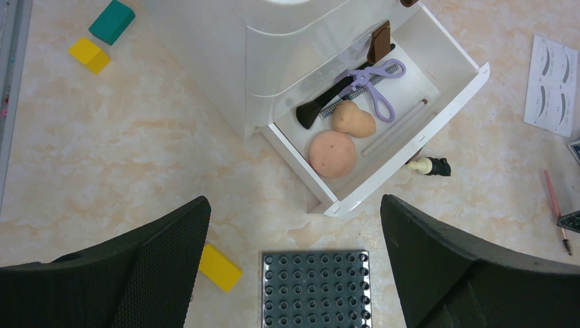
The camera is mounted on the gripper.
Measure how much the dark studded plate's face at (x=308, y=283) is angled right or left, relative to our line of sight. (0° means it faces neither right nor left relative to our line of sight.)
12° right
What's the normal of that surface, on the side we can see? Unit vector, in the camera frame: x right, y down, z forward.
[0.15, -0.16, -0.98]
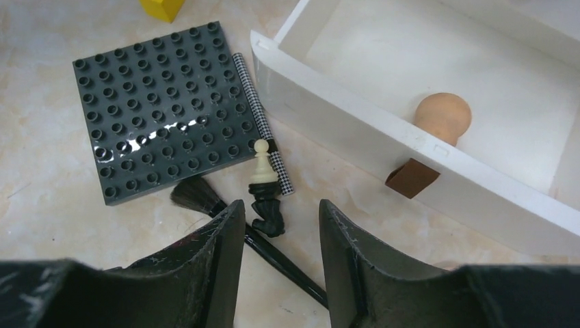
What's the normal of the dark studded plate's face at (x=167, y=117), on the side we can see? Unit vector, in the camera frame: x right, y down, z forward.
[0.05, -0.25, -0.97]
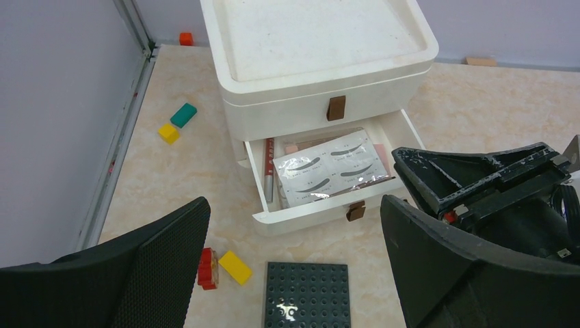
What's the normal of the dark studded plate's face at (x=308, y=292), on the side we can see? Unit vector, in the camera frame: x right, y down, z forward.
[0.06, -0.46, -0.88]
